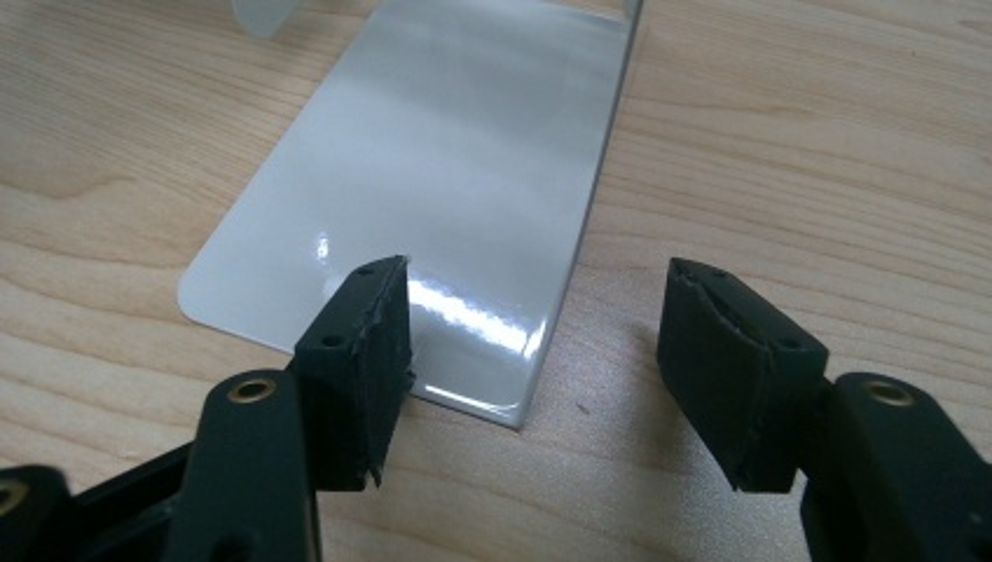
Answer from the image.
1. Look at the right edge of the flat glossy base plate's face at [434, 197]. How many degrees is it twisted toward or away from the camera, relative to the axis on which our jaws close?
1° toward
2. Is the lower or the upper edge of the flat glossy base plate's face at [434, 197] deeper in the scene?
Upper
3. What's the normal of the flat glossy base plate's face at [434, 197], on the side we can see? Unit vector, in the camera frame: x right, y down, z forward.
(-0.01, -0.49, -0.87)
